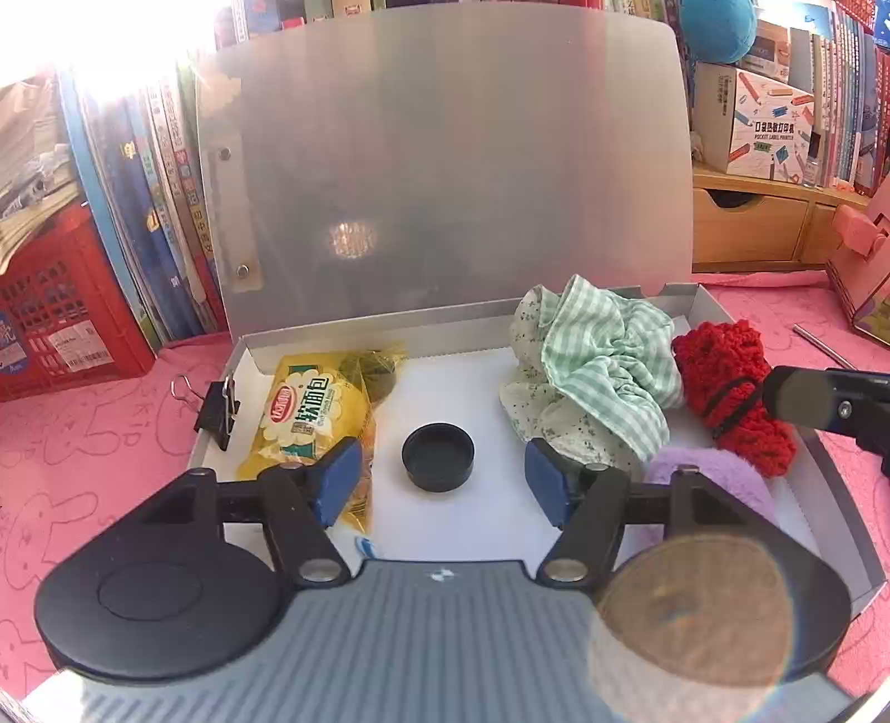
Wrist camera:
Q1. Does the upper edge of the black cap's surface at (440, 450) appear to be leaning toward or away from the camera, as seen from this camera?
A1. Away

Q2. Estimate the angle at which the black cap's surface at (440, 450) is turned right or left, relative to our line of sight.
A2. Left by 3 degrees

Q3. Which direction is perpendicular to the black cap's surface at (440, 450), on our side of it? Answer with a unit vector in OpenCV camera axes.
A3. x=-0.05, y=-0.59, z=-0.81

